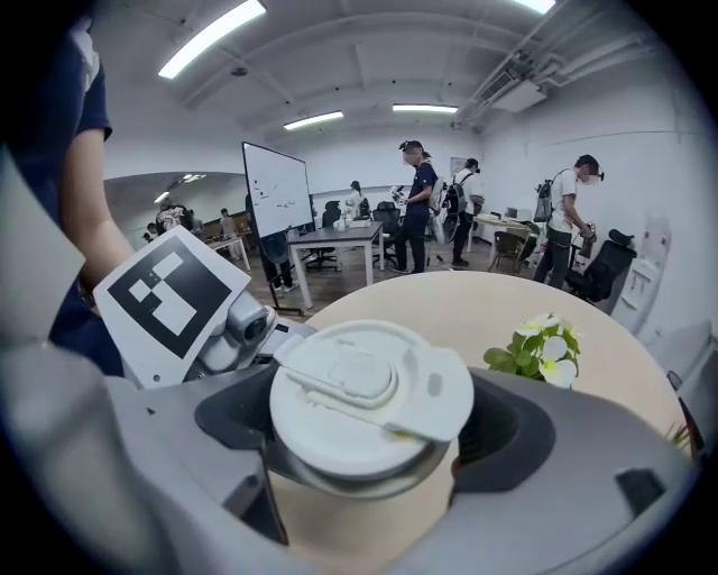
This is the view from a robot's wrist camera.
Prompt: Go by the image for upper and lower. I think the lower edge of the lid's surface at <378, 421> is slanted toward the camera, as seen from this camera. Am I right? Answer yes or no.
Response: Yes

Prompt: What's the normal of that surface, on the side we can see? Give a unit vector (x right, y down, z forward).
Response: x=-0.09, y=-0.79, z=-0.60

